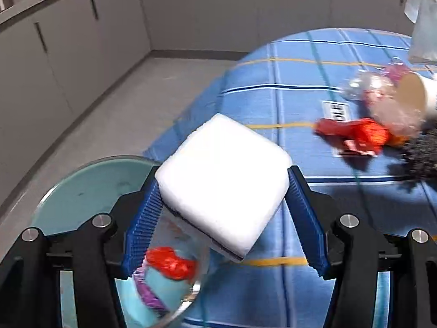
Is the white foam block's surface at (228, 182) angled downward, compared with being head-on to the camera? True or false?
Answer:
False
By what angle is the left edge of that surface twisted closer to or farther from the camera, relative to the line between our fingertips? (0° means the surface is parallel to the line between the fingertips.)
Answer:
Closer by 5 degrees
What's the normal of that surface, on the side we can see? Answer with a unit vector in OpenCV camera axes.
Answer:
[0.08, -0.59, -0.80]
